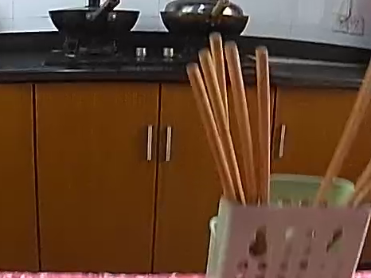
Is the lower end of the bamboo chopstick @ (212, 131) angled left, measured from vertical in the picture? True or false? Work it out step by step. Ends: lower (231, 200); upper (190, 63)
Result: False
